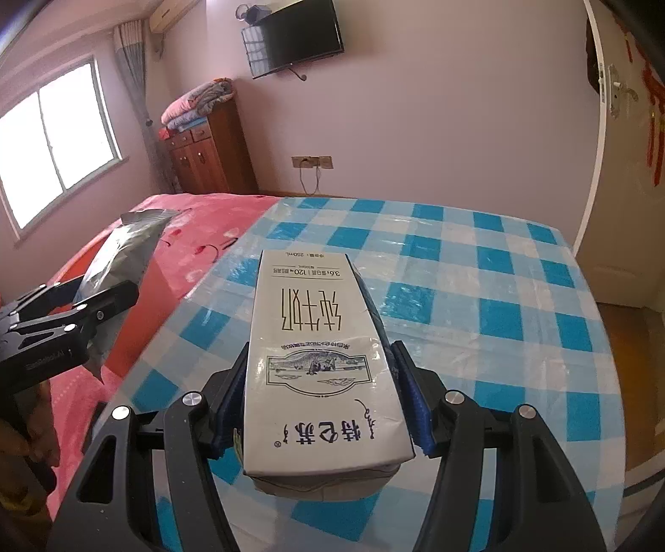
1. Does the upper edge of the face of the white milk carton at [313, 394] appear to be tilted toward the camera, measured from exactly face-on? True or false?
false
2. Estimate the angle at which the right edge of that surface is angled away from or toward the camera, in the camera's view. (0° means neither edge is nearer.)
2° away
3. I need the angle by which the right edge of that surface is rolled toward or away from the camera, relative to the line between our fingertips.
4° away
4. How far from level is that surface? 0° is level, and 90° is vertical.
12°
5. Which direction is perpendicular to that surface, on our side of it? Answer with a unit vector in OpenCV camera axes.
(0.08, -0.79, -0.61)
